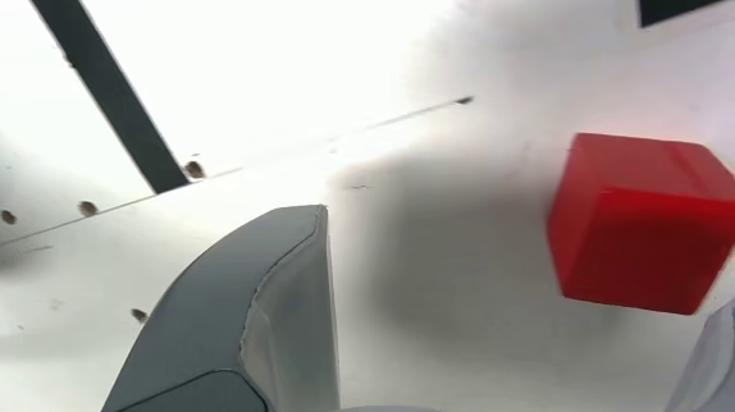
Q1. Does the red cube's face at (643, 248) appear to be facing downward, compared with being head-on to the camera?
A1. yes

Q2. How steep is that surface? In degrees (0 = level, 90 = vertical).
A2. 2 degrees

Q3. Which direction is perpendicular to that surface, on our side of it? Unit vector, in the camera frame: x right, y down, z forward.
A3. [-0.19, 0.50, -0.85]

